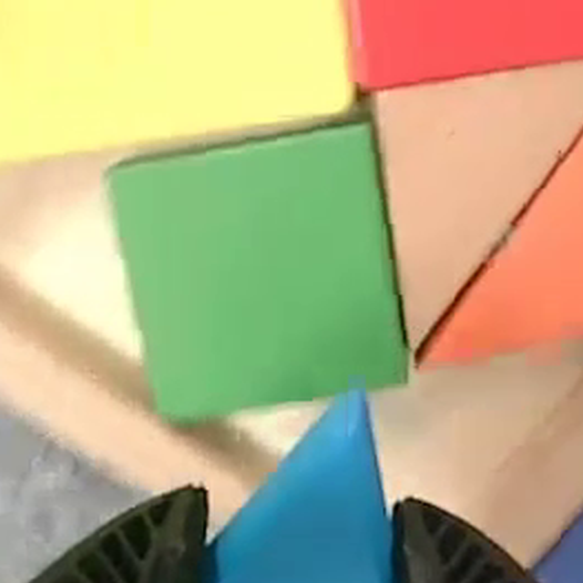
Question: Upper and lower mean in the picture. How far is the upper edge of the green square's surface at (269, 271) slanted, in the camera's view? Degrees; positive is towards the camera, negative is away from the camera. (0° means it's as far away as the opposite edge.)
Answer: 13

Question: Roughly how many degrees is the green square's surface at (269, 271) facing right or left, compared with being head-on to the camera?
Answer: 3° left

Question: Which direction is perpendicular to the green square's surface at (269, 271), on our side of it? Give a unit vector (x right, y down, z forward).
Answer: x=-0.03, y=0.25, z=-0.97

